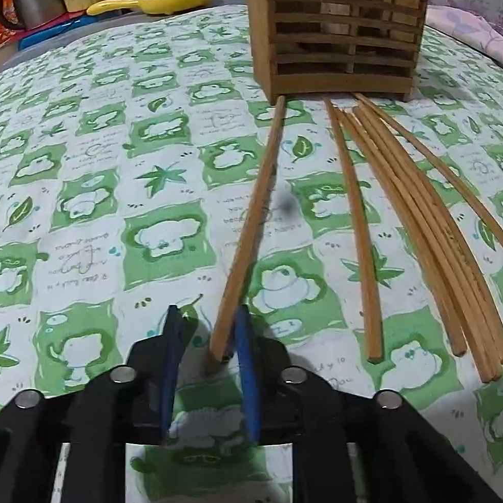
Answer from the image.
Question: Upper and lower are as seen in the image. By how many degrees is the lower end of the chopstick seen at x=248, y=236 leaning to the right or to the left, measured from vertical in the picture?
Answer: 16° left.

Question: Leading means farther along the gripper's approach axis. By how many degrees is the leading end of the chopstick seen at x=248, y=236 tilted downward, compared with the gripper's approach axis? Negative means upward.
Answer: -39

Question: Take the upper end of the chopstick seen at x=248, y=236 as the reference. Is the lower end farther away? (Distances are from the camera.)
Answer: No.

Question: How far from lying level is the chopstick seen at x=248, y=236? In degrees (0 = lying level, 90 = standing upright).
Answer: 0°.

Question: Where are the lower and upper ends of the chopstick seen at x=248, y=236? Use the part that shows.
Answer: x=207, y=374 and x=284, y=96

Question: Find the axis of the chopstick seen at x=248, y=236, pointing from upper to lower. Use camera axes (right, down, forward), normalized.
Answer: [-0.21, 0.80, -0.56]

